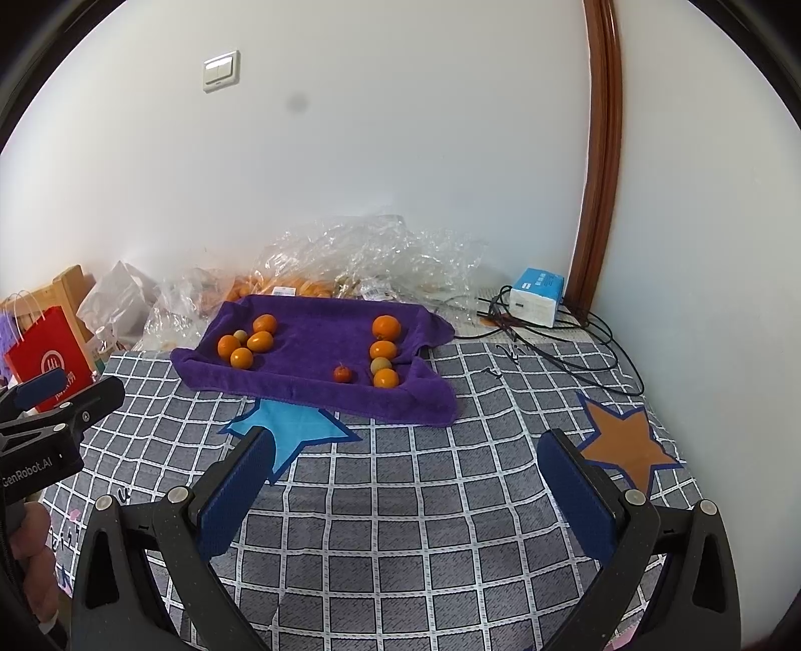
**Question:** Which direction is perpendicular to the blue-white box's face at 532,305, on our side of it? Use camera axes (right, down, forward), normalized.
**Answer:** x=-0.55, y=0.37, z=-0.75

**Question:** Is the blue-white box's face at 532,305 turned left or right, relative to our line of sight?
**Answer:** Left

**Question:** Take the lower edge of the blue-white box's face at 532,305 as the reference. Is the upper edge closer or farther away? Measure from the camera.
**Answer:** Closer

